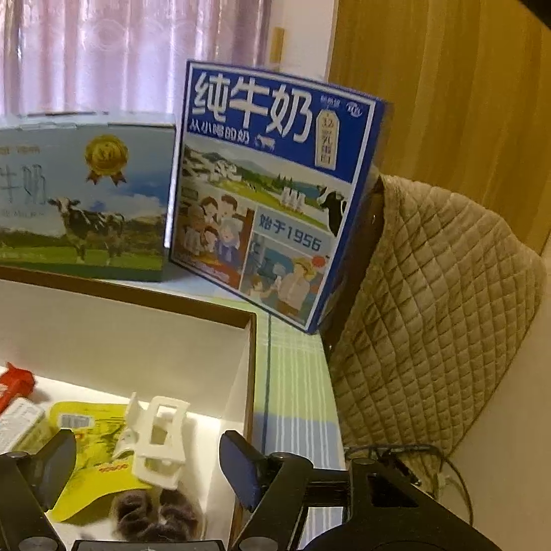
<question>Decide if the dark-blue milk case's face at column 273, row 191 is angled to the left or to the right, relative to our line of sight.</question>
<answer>left</answer>
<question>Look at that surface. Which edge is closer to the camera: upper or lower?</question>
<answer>upper</answer>
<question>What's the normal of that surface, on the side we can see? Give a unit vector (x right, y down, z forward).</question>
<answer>(-0.43, 0.33, -0.84)</answer>
